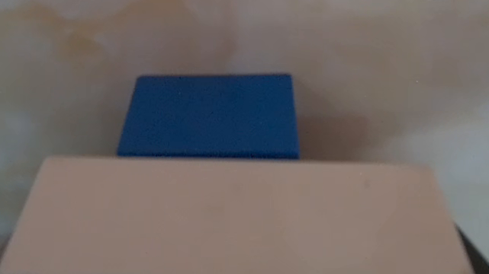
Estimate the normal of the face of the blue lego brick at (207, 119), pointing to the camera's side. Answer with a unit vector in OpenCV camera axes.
x=0.00, y=-0.70, z=-0.71
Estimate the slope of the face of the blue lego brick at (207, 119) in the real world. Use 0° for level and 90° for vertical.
88°
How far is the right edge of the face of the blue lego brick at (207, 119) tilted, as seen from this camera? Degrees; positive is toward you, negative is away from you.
4
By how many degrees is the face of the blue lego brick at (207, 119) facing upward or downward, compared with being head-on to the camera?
46° upward
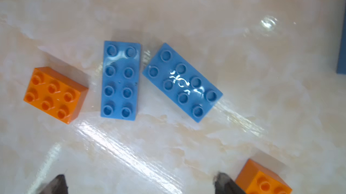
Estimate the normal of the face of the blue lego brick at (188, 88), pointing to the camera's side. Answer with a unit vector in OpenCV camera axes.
x=0.06, y=0.17, z=-0.98
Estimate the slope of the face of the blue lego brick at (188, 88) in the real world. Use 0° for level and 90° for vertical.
2°
